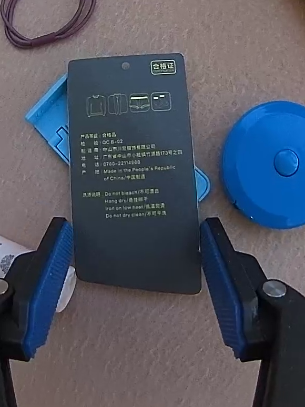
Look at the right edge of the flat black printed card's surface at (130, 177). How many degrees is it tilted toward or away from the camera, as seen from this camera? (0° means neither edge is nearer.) toward by 8°
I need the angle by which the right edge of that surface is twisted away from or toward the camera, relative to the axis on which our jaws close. toward by 7°
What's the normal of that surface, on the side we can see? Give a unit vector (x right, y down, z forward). [-0.06, 0.05, -1.00]
